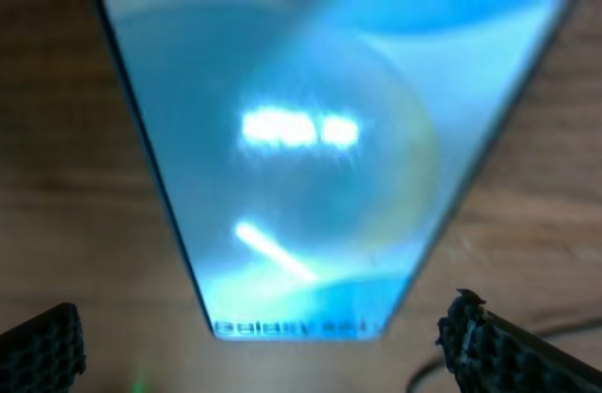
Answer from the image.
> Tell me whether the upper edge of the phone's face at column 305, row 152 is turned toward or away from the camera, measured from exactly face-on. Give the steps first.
Normal (right, down, forward): x=0.08, y=0.72, z=-0.69
Result: Toward the camera.
